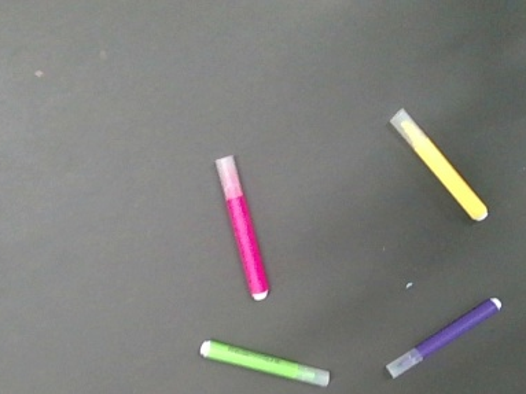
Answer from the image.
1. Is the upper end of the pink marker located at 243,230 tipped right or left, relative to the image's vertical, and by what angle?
Left by 15 degrees
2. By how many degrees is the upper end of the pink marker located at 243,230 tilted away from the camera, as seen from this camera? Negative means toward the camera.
-6
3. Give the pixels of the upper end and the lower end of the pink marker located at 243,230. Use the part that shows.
224,157 and 261,299
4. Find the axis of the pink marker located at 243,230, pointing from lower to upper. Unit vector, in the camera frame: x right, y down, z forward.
(-0.24, -0.97, -0.06)
